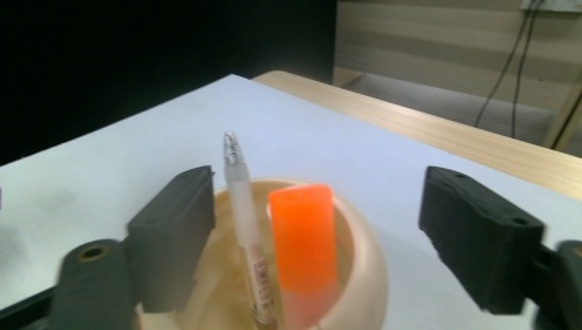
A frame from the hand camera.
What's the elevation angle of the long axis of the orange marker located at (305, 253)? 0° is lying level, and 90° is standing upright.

67°

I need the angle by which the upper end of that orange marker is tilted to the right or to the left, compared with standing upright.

1° to the right

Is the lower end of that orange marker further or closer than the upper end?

further

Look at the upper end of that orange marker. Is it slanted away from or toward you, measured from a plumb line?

away from me

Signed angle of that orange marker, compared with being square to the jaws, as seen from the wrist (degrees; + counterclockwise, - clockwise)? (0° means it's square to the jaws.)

6

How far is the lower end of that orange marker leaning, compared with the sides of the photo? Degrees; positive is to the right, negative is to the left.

5

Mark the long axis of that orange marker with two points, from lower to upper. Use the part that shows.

(312, 328) and (299, 186)

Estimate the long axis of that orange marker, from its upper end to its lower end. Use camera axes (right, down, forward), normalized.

x=0.09, y=0.96, z=0.25

